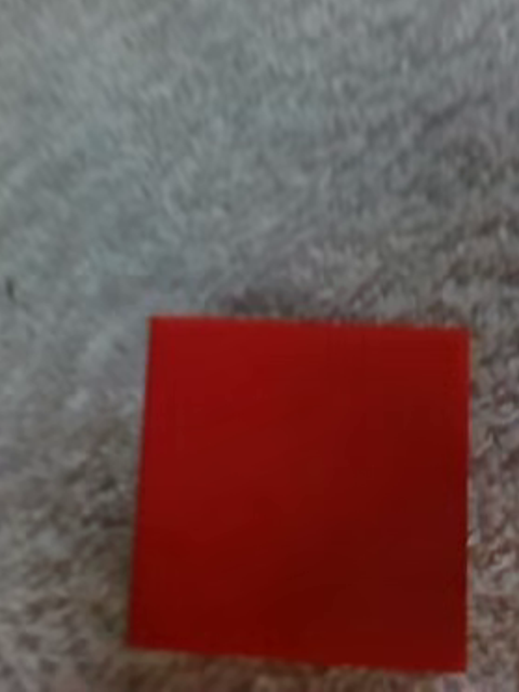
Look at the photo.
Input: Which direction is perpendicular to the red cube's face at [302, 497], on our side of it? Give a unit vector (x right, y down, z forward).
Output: x=-0.09, y=-0.14, z=-0.99
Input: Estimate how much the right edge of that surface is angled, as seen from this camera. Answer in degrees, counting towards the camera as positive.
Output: 3
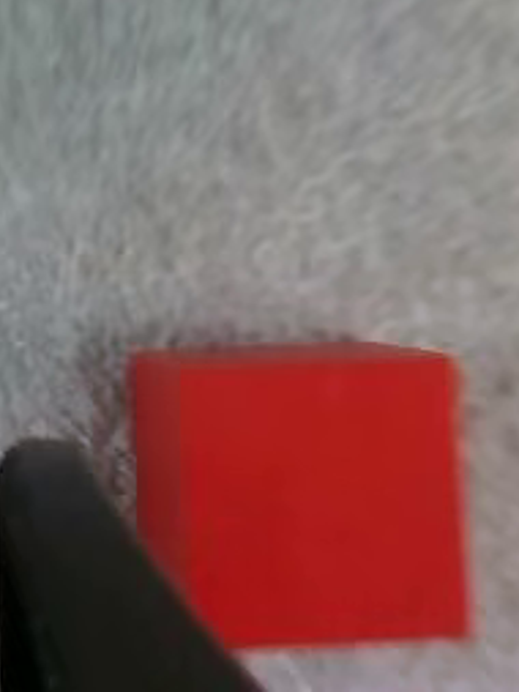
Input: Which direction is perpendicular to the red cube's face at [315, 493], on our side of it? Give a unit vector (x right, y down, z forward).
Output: x=0.23, y=0.08, z=-0.97
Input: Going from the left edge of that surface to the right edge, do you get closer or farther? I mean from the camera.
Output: farther
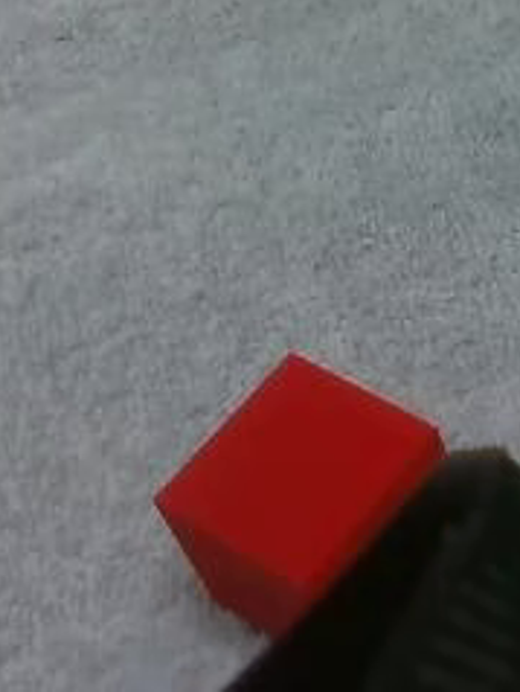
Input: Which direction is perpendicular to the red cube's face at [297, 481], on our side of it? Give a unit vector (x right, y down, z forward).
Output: x=-0.32, y=-0.60, z=-0.73
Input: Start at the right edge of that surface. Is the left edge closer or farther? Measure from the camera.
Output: farther
